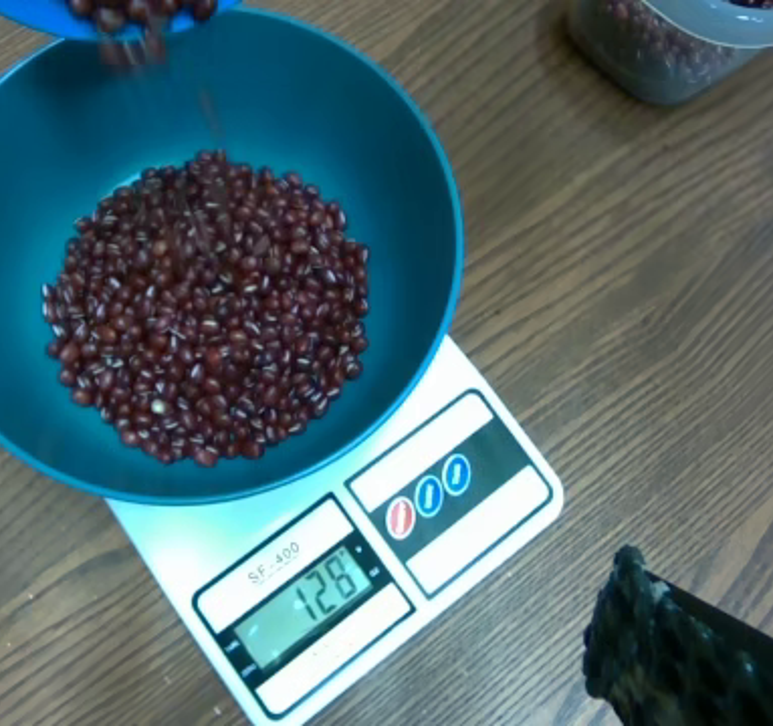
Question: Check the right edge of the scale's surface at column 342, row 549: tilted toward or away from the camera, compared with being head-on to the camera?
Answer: away

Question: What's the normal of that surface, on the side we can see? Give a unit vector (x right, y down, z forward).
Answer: (0.21, -0.19, -0.96)

